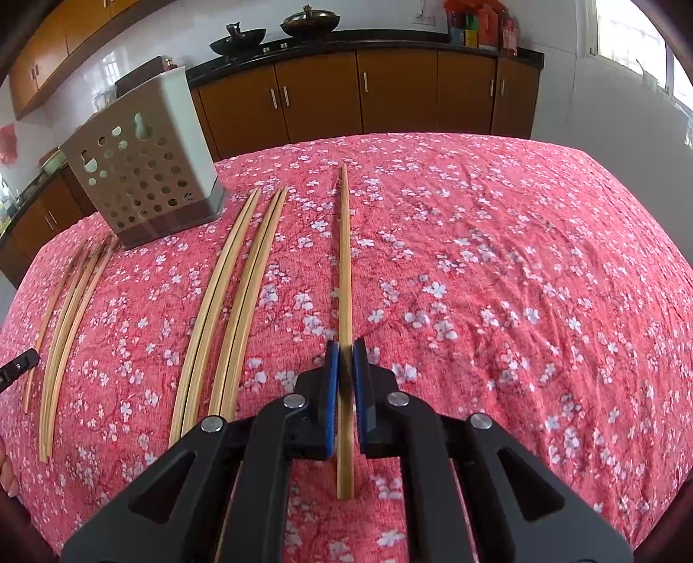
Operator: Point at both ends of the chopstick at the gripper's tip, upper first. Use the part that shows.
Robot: (x=345, y=163) and (x=345, y=499)
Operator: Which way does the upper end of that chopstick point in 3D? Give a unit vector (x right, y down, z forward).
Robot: [0.00, -0.77, 0.64]
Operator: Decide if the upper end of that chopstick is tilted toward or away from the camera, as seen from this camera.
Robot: Away.
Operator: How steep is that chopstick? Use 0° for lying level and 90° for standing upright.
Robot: 0°.
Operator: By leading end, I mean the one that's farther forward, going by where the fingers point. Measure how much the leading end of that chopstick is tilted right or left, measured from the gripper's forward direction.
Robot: 0°.
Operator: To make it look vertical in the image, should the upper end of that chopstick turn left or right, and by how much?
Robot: 0°.
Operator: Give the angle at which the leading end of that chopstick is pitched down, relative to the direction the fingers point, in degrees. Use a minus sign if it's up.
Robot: -35
